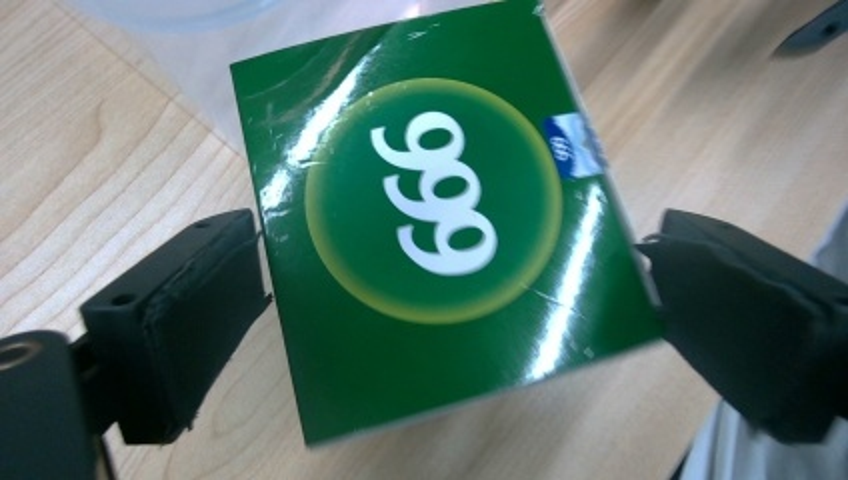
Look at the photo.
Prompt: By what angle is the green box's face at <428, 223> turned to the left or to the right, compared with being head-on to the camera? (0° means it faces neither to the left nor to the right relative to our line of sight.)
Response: 0 degrees

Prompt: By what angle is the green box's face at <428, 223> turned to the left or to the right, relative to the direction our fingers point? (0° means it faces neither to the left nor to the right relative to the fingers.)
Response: 0 degrees

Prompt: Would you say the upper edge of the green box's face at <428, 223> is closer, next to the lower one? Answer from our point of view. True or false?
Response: False

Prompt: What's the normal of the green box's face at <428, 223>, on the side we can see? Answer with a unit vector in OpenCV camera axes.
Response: (-0.01, -0.22, -0.97)

